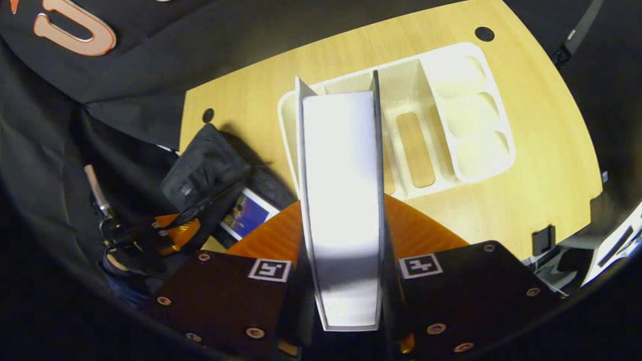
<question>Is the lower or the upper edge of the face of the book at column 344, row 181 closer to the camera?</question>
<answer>upper</answer>
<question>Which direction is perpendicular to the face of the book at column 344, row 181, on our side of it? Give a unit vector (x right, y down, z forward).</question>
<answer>x=-0.11, y=0.18, z=-0.98</answer>
